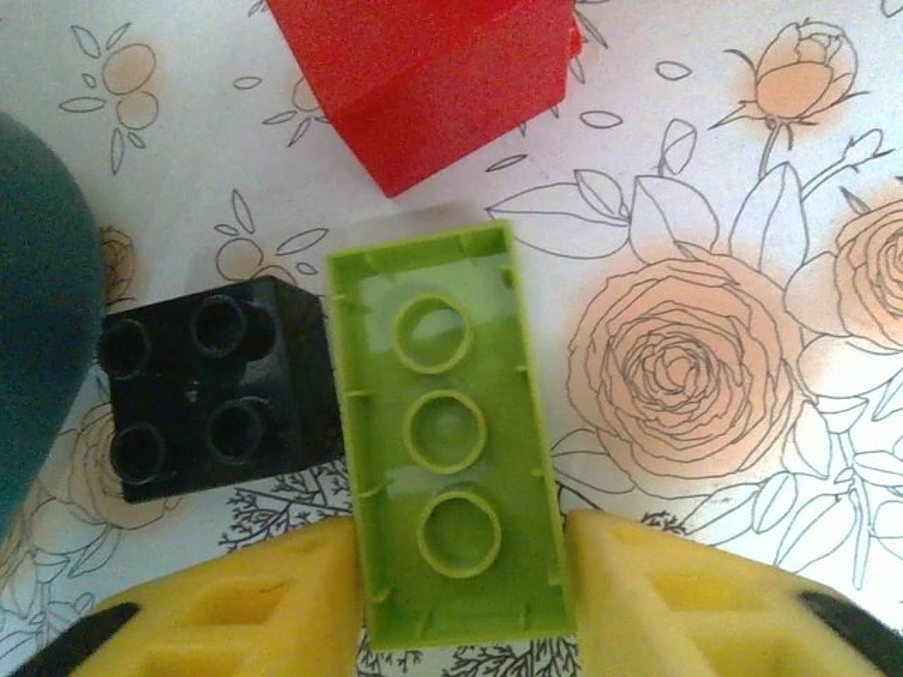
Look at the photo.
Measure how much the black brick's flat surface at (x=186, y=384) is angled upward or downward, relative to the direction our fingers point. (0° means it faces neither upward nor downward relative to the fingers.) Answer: 31° up
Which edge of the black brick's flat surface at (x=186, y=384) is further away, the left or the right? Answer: Left
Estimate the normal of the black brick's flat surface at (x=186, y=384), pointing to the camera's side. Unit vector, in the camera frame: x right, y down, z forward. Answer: x=-0.10, y=-0.08, z=-0.99
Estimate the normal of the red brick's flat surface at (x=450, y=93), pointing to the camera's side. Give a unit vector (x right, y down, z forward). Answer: x=0.44, y=0.87, z=-0.19
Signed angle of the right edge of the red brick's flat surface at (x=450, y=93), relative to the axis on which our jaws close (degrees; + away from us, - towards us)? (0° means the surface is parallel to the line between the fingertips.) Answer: 26
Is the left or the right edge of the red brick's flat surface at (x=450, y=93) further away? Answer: Right
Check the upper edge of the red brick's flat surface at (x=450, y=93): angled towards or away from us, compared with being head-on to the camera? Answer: Towards
